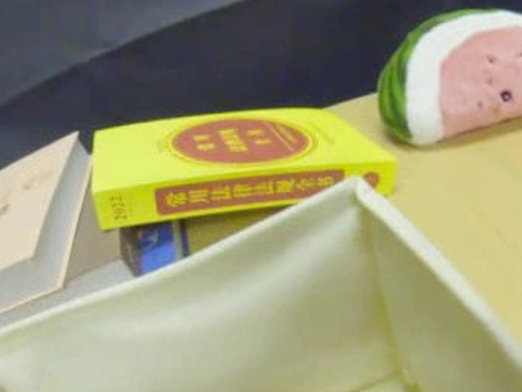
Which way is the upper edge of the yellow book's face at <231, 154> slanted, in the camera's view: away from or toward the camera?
away

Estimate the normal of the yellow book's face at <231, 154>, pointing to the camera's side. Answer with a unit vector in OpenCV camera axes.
x=0.01, y=-0.86, z=-0.51

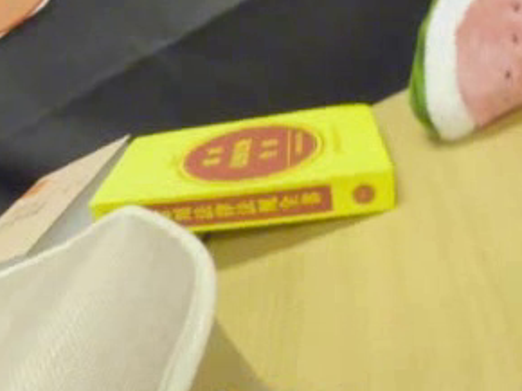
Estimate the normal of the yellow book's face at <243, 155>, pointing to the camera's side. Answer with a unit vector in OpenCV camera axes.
x=-0.19, y=-0.83, z=-0.53

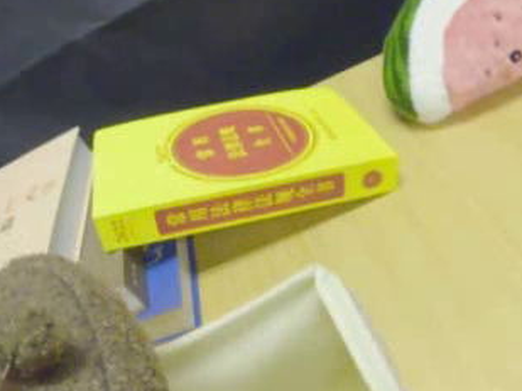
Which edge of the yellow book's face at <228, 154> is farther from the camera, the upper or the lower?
upper

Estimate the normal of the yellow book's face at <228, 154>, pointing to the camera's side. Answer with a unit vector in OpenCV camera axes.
x=-0.08, y=-0.77, z=-0.63

